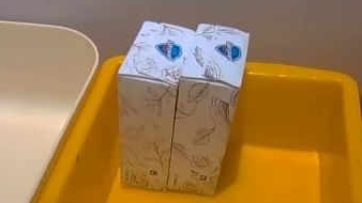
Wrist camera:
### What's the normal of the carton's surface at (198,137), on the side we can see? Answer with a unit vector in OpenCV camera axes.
x=-0.17, y=0.59, z=-0.79

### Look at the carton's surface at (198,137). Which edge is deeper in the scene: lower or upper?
The lower edge.

